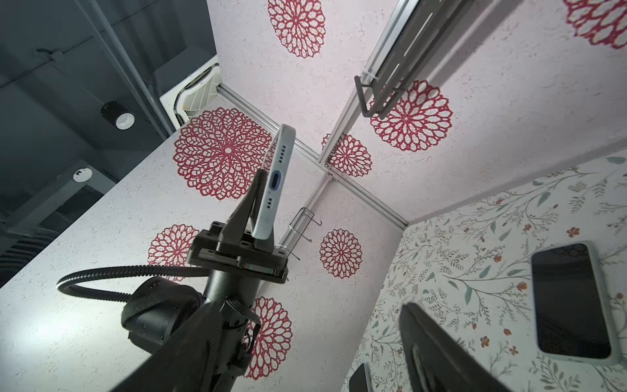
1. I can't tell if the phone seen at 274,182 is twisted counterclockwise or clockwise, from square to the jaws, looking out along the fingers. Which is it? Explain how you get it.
Ends: upper 288,125; lower 260,239
Axis, lower to upper (right, down, forward): x=0.23, y=-0.97, z=0.07
Fingers: x=-0.02, y=-0.47, z=0.88
Result: clockwise
